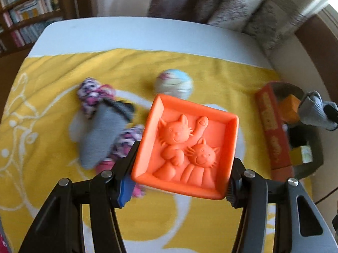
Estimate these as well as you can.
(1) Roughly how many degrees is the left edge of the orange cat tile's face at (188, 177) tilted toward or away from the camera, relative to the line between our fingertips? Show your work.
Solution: Normal (right, down, forward): x=0.04, y=-0.27, z=-0.96
Line between the fingertips: x=1.00, y=0.01, z=-0.05
Result: 5° toward
